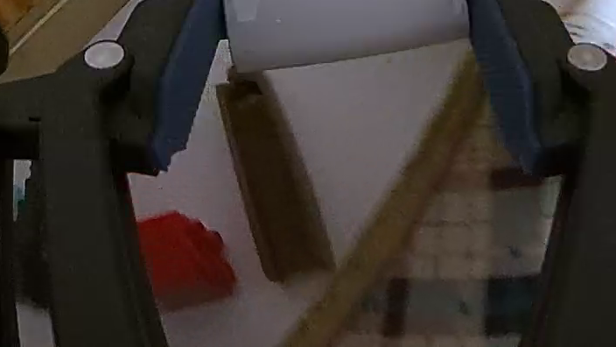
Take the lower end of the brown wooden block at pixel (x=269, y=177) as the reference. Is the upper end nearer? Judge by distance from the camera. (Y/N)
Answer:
N
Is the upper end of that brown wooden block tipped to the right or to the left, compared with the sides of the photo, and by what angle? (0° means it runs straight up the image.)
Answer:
to the left by 18 deg
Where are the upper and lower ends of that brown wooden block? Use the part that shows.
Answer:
(x=239, y=75) and (x=305, y=277)
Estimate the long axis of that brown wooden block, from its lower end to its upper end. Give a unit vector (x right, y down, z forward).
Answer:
[-0.30, -0.88, 0.37]
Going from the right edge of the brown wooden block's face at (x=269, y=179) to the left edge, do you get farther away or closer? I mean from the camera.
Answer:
farther away
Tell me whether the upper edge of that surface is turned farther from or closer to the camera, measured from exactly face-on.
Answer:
farther from the camera
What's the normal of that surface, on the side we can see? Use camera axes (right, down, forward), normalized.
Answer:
[-0.30, -0.28, -0.91]
